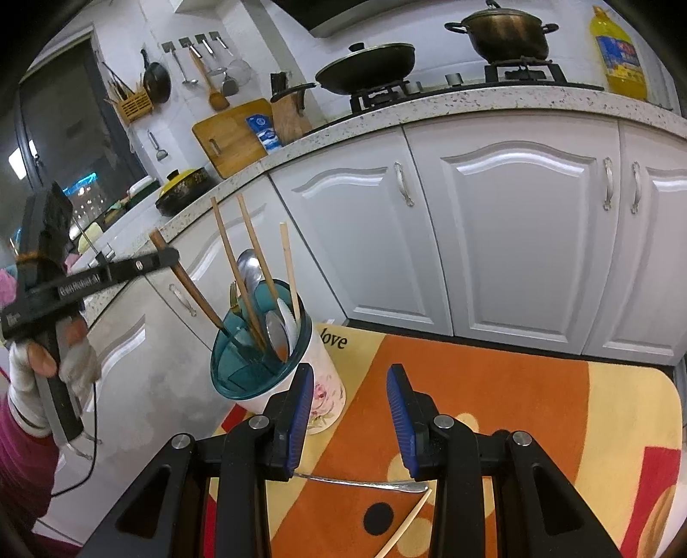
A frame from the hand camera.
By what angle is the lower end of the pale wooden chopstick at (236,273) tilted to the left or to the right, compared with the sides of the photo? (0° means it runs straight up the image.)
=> To the right by 19°
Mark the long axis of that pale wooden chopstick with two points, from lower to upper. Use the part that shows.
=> (266,348) and (212,197)
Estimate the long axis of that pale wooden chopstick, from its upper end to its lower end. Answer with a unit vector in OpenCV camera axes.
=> [0.28, 0.94, 0.20]
